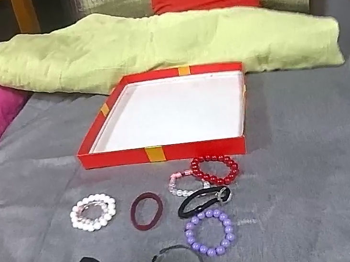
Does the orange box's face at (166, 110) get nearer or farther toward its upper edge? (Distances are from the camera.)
farther
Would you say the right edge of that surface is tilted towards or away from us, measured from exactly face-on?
towards
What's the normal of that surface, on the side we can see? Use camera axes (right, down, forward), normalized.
(-0.23, -0.80, -0.56)
